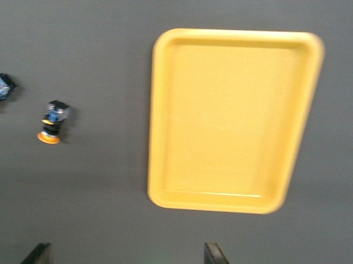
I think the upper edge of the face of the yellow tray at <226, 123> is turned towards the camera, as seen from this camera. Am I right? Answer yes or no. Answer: Yes
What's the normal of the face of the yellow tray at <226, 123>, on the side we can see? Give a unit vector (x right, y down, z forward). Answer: (0.05, 0.29, -0.96)
